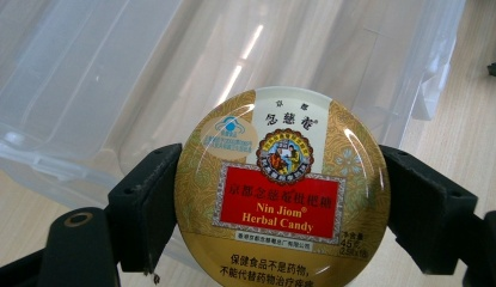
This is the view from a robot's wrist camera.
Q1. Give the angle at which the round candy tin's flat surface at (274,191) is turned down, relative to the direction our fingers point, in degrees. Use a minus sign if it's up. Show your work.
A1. Normal (right, down, forward): [-0.07, -0.05, -1.00]
Fingers: [0.02, -0.32, 0.95]
Result: -21

